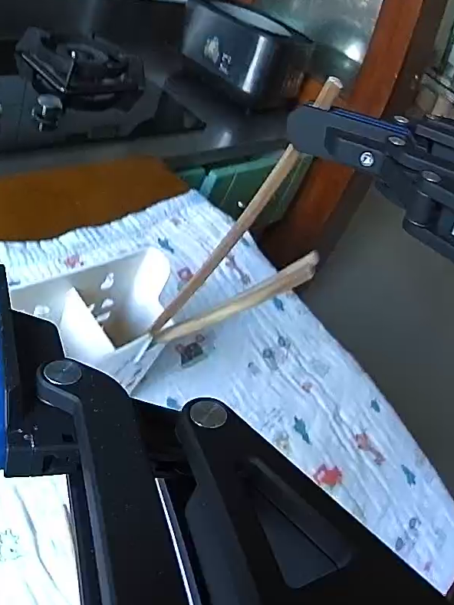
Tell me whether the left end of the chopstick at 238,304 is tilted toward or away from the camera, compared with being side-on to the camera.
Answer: away from the camera
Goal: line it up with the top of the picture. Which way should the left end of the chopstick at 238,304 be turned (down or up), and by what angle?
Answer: turn it up by 25°
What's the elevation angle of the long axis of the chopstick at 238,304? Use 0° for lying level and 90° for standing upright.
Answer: 63°
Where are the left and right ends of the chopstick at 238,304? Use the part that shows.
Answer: 152,341 and 320,261
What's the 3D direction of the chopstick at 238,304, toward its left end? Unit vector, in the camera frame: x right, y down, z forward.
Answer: (-0.76, 0.33, 0.56)
